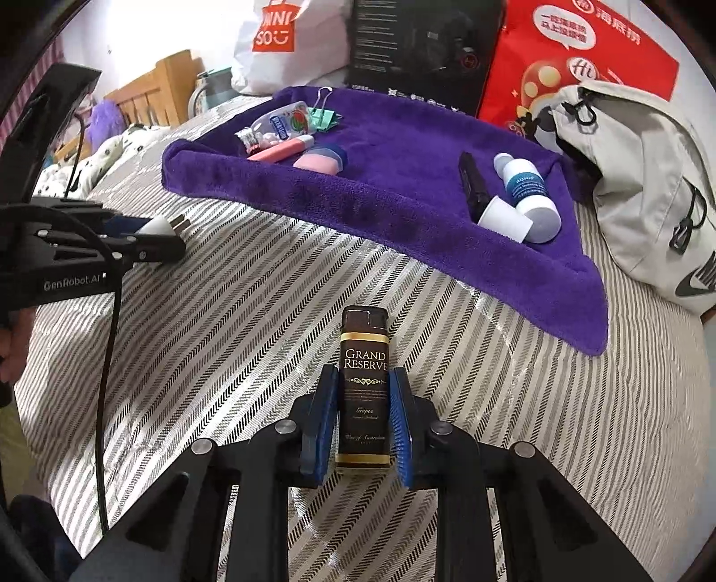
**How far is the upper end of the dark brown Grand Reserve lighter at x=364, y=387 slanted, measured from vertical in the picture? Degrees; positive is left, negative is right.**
-1

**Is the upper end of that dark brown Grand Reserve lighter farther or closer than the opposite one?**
farther

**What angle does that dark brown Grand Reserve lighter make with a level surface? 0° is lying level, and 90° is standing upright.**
2 degrees

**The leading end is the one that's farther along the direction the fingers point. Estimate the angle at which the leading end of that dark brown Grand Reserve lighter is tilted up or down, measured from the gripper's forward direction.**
up by 42 degrees

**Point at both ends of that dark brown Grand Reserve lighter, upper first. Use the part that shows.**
x=364, y=305 and x=363, y=469

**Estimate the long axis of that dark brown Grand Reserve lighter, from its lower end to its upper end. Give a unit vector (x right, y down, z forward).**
x=0.02, y=-0.81, z=0.59

